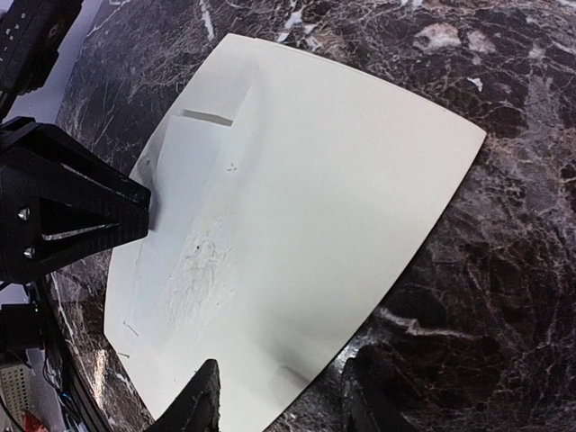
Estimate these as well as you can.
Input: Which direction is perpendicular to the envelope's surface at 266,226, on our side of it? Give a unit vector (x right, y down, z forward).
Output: x=-0.54, y=-0.09, z=-0.84
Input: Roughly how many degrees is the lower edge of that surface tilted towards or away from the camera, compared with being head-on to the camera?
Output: 4° towards the camera
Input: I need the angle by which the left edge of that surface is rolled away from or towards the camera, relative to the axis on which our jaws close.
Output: 34° away from the camera
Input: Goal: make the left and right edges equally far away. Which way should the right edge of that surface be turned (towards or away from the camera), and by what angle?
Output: Turn it 37° away from the camera
